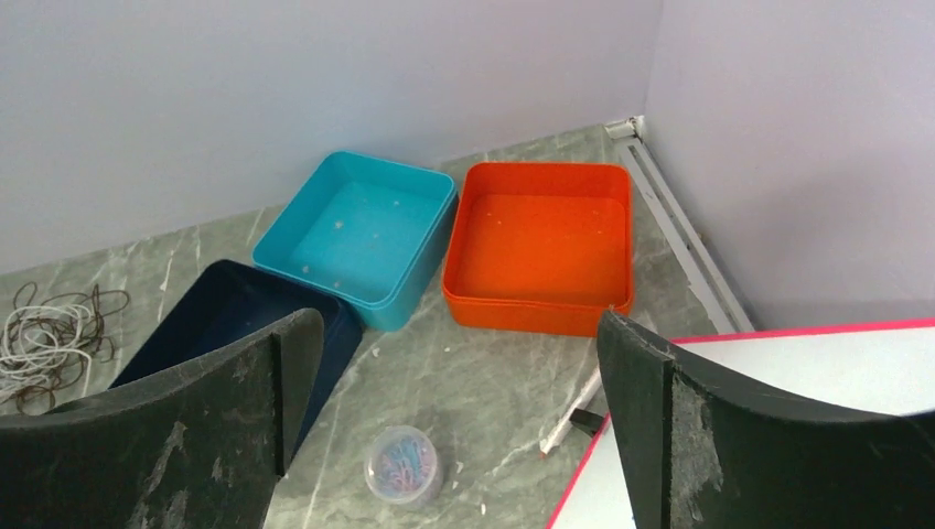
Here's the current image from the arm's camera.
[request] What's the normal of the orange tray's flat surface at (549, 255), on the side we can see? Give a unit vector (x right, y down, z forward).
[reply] [-0.14, -0.54, -0.83]
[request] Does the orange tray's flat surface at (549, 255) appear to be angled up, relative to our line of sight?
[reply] yep
